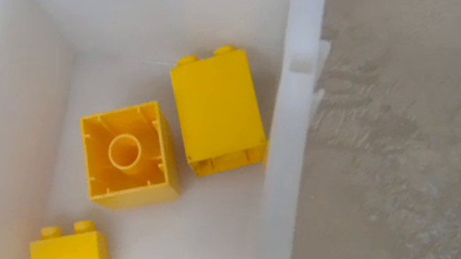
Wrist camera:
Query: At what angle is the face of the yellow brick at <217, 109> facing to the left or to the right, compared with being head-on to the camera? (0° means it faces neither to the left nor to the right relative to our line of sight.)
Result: Left by 5°
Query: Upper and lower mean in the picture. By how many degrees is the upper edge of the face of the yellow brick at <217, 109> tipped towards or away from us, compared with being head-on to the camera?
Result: Away by 16°
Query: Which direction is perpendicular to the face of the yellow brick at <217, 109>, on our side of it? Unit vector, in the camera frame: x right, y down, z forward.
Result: [-0.06, -0.24, -0.97]
